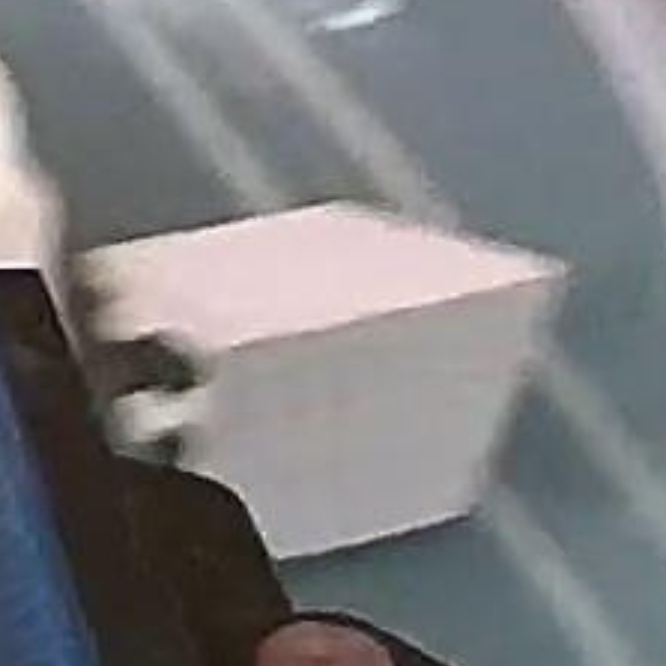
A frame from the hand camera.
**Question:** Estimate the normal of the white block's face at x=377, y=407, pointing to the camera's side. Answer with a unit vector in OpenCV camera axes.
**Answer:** (0.28, 0.77, -0.58)

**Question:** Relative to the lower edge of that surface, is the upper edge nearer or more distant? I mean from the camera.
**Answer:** Nearer.

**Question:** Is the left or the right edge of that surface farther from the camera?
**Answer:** Right.

